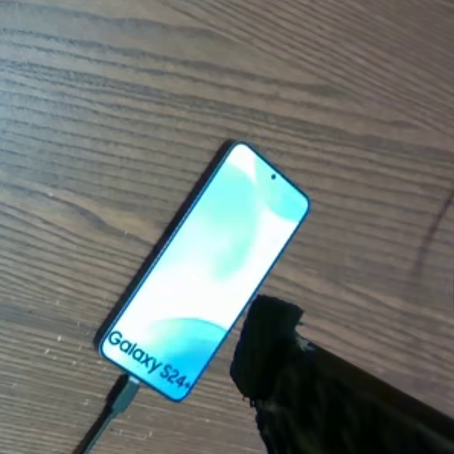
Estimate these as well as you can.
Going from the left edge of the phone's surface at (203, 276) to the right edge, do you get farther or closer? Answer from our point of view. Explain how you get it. Normal (right, down, forward): [0.62, 0.18, -0.76]
Result: farther
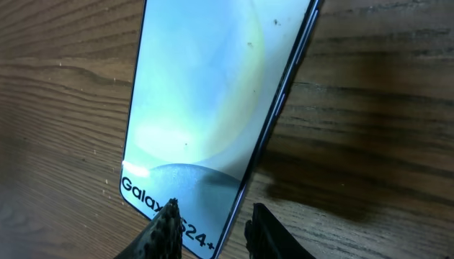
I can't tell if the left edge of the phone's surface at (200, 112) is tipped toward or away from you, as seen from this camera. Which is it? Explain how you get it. Normal (right, down, forward): [-0.46, 0.21, -0.86]
Result: away
